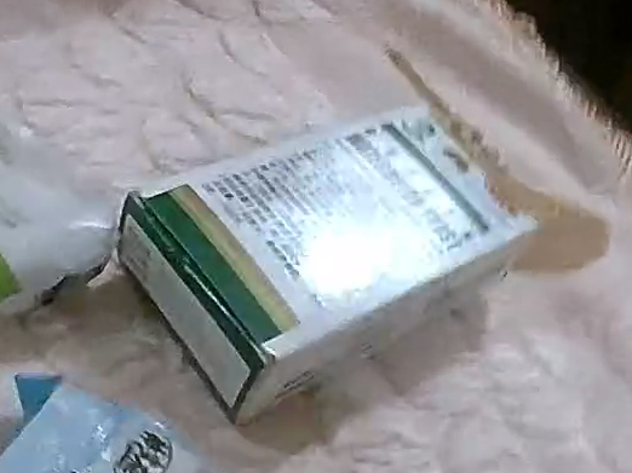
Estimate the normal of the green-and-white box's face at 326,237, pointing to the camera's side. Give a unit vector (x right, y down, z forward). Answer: [0.34, -0.64, -0.69]
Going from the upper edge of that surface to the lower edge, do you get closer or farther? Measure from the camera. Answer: Closer.
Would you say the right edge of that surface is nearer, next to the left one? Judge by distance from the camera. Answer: No.
